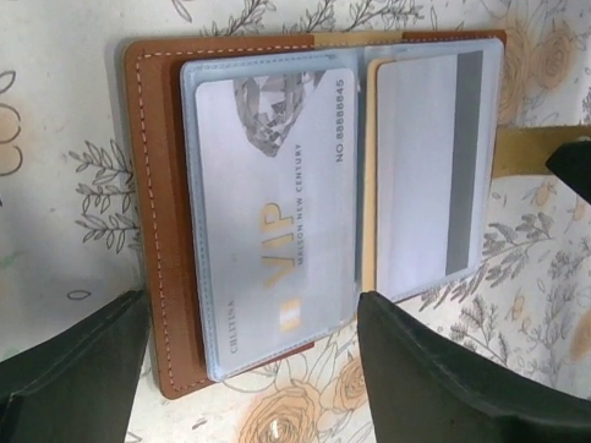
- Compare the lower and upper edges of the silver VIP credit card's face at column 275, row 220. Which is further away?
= Lower.
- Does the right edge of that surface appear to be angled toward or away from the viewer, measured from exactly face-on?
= Away.
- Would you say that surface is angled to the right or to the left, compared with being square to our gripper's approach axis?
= Right.
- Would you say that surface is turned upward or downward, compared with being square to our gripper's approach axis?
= Up.
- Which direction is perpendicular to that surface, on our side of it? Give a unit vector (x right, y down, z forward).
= x=0.60, y=0.24, z=-0.76
